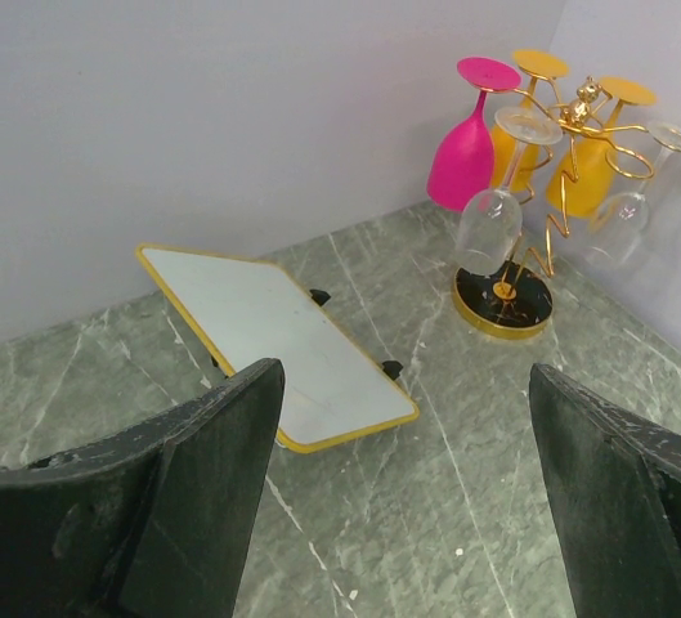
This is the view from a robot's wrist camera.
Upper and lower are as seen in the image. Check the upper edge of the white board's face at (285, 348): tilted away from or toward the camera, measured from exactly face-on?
Away
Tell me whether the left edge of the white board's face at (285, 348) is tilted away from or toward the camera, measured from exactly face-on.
Toward
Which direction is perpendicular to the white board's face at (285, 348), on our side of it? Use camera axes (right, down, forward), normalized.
(0.50, -0.79, -0.36)
